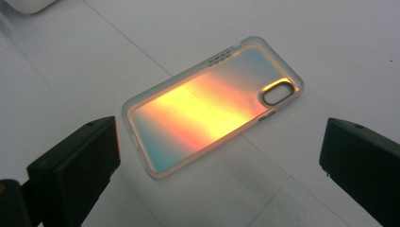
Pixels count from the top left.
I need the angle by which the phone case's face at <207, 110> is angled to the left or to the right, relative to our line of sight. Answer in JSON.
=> {"direction": "left", "degrees": 4}
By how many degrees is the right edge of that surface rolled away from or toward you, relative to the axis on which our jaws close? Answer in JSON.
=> {"direction": "toward", "degrees": 6}
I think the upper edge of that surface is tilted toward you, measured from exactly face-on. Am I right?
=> no
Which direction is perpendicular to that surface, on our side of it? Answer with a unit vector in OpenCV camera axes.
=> x=-0.09, y=-0.37, z=-0.92
